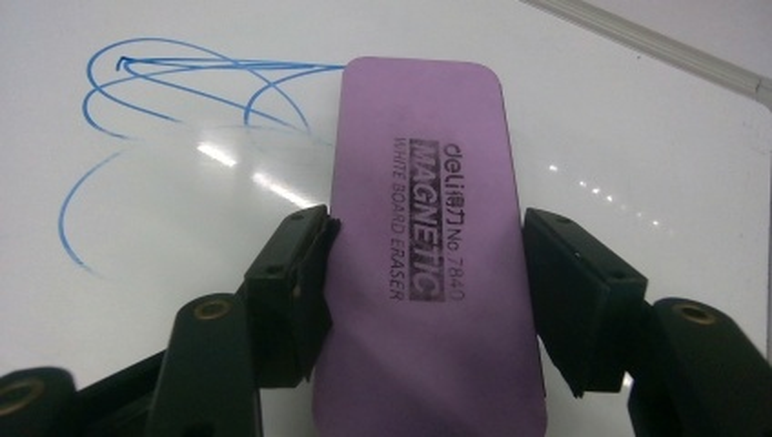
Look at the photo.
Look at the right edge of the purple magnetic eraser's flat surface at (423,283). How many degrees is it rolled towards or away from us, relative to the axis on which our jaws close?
towards by 1 deg

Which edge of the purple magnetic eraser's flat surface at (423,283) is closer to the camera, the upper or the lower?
lower

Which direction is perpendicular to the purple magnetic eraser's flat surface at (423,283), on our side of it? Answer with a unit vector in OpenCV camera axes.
[-0.01, -0.33, -0.94]

